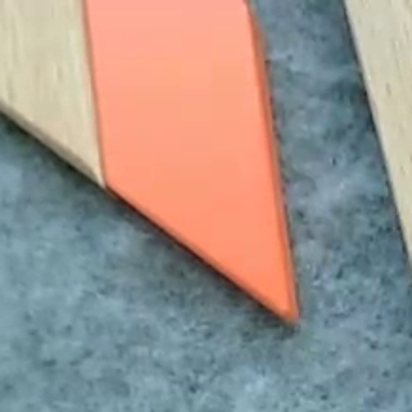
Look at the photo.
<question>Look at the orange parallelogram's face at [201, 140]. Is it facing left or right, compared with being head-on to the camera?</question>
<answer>Left</answer>
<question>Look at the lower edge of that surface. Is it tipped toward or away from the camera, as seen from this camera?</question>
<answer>Toward</answer>
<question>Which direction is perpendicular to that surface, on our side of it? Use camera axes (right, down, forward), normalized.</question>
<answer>x=-0.28, y=-0.30, z=-0.91</answer>
